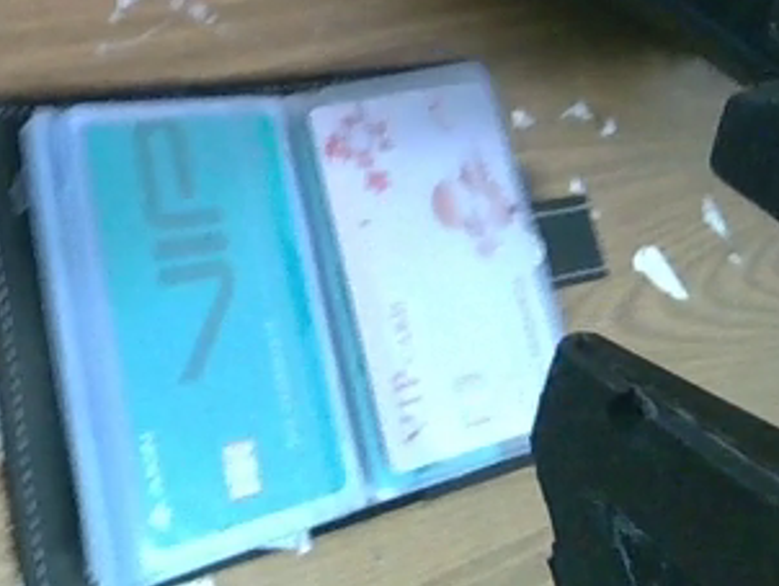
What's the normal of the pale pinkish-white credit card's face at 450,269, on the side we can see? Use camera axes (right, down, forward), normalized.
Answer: x=0.56, y=-0.04, z=-0.82
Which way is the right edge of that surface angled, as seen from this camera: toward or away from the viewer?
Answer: Away.
